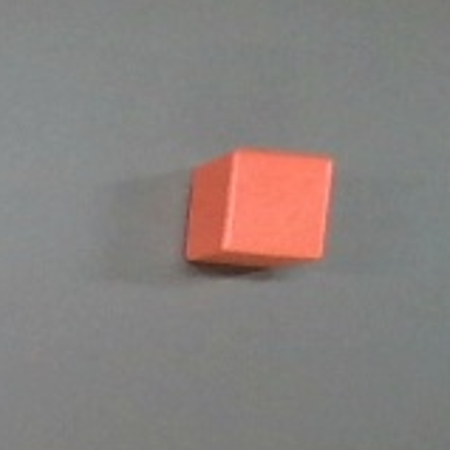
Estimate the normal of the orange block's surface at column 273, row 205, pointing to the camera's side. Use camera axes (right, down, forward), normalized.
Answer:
[0.40, -0.08, -0.91]
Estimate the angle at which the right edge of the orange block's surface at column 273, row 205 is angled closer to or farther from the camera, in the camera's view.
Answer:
farther by 26°
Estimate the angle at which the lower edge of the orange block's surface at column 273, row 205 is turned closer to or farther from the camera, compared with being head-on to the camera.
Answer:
closer by 6°
